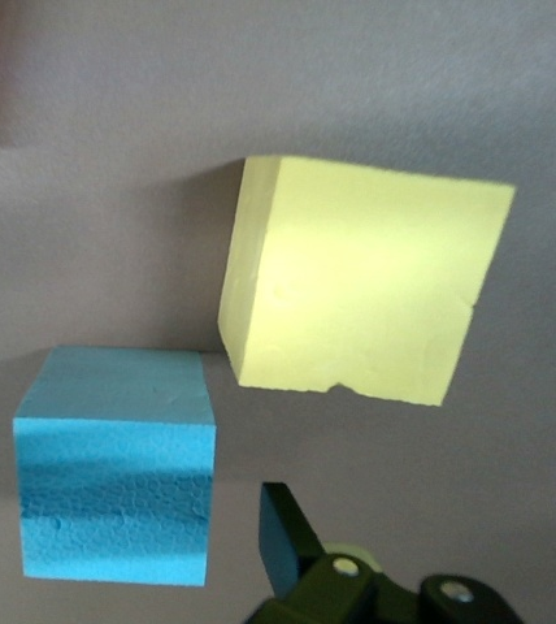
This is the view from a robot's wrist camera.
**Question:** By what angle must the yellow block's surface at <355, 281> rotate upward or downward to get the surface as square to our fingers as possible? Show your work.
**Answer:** Normal (right, down, forward): x=0.20, y=0.28, z=-0.94
Fingers: x=-0.25, y=-0.08, z=0.96
Result: turn it 12° upward

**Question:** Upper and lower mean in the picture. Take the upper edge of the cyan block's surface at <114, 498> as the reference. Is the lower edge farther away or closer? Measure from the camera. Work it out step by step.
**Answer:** Normal (right, down, forward): x=0.21, y=0.27, z=-0.94
Result: farther away

